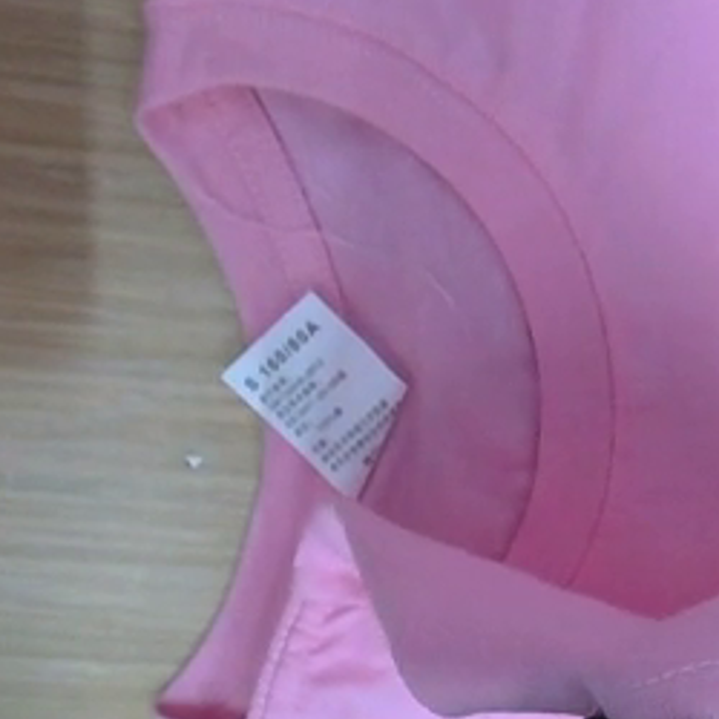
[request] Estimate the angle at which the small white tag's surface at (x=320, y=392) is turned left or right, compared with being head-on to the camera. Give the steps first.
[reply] Normal (right, down, forward): (-0.10, 0.23, -0.97)
Result: left by 8 degrees
